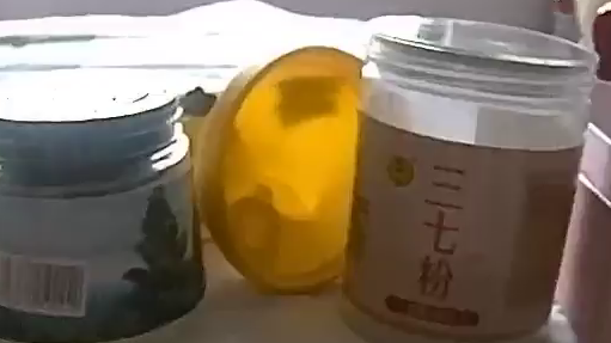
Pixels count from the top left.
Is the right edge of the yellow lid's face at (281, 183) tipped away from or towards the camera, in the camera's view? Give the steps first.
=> Normal (right, down, forward): (0.47, -0.07, -0.88)
Result: away
